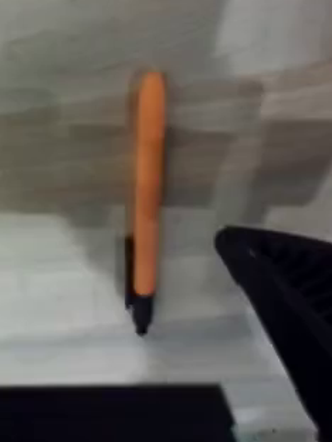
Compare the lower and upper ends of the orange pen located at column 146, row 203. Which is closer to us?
upper

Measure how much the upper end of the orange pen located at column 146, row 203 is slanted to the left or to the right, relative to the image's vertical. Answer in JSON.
{"direction": "right", "degrees": 3}

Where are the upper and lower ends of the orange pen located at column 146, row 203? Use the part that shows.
column 153, row 71 and column 140, row 334

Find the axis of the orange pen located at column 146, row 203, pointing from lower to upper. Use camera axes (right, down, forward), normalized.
(0.06, -0.81, -0.59)

